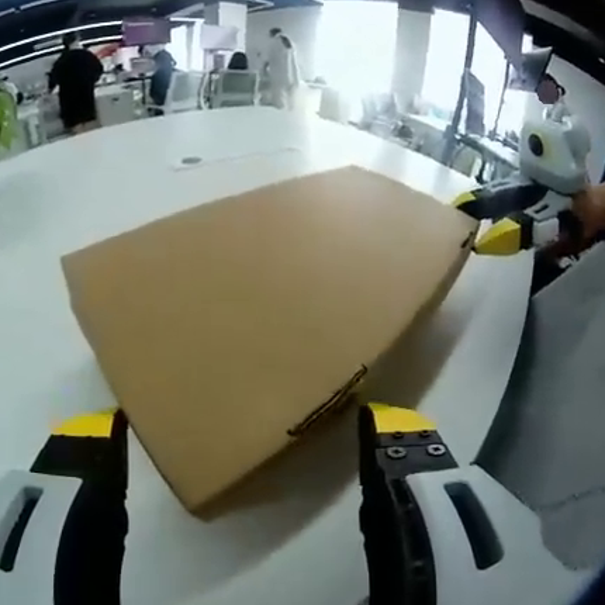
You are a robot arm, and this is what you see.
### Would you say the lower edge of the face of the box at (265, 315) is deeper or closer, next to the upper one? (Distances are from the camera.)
closer

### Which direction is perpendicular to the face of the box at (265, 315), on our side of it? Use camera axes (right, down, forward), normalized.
x=0.13, y=-0.73, z=-0.67

